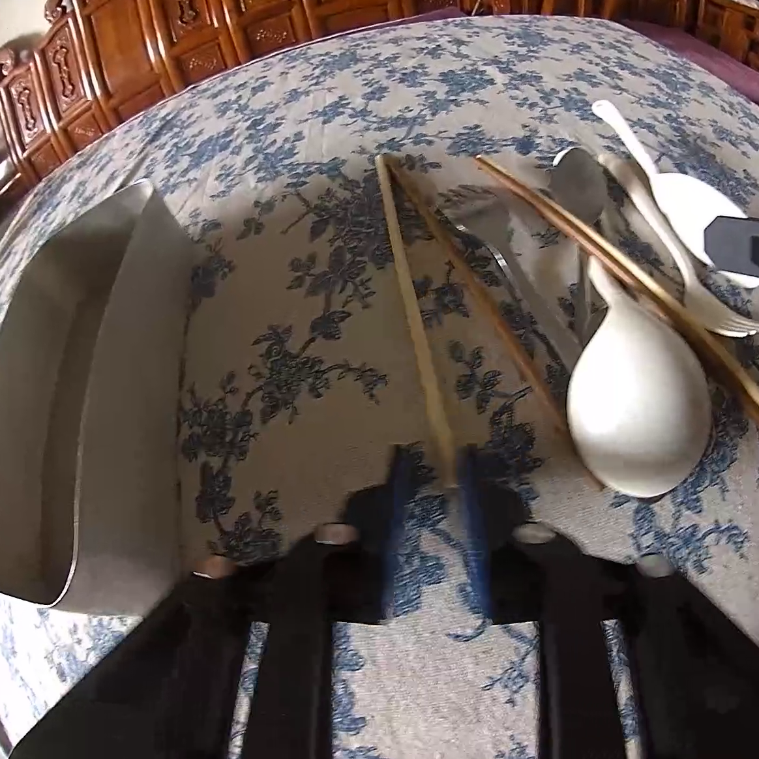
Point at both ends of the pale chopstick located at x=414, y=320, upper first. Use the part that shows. x=377, y=155 and x=453, y=486
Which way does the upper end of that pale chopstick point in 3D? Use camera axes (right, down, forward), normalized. x=-0.14, y=-0.87, z=0.47
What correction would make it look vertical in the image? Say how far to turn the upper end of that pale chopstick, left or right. Turn it right by 13°
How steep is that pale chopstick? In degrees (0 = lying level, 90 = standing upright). 1°
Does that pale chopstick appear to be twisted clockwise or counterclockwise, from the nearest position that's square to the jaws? Counterclockwise
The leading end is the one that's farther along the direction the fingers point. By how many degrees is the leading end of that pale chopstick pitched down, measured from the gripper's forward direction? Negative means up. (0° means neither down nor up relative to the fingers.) -44
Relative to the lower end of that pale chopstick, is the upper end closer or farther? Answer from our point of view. Farther
